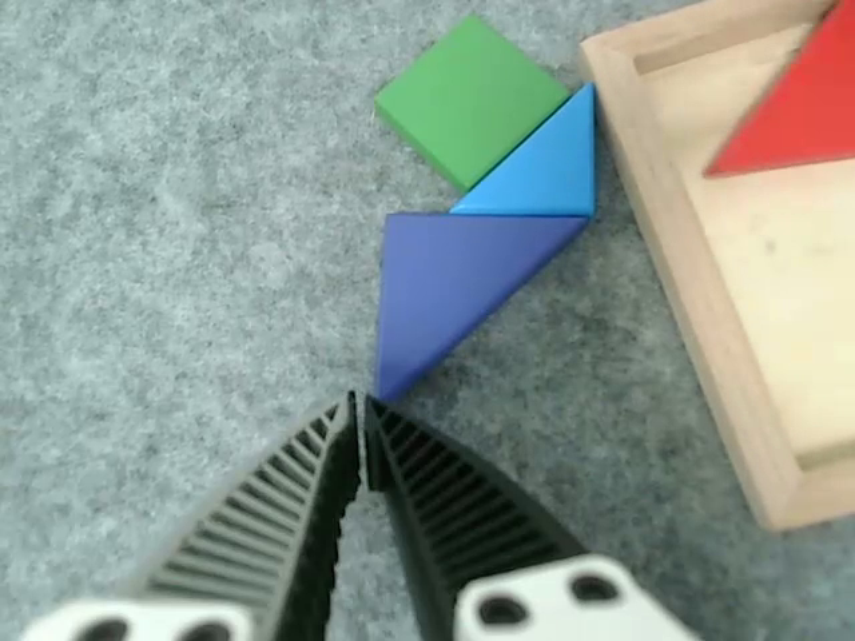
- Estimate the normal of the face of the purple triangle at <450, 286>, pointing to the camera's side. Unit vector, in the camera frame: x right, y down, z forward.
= [-0.08, -0.20, -0.98]
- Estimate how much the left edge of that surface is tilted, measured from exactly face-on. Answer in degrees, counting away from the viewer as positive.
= 2
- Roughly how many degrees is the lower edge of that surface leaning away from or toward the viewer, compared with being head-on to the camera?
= 15 degrees toward the viewer
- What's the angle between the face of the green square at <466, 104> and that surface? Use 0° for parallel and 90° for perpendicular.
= 2 degrees
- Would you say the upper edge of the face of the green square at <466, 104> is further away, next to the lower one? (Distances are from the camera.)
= yep
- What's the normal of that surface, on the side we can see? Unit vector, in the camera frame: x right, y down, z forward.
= [-0.10, -0.22, -0.97]
